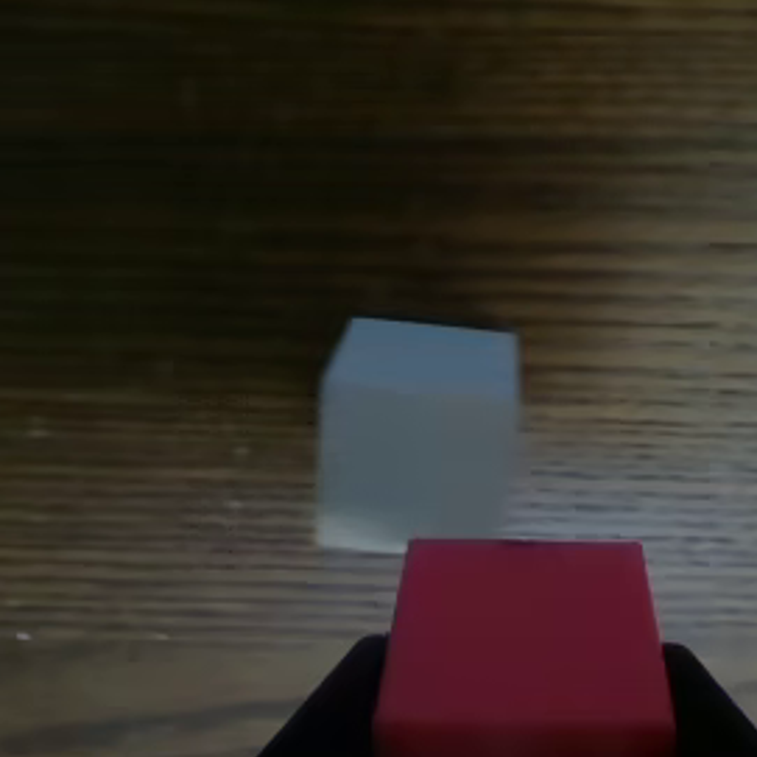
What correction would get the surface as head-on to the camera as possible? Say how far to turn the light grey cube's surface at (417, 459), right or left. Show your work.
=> Normal (right, down, forward): [-0.12, 0.28, -0.95]
Result: Turn it 5° right.
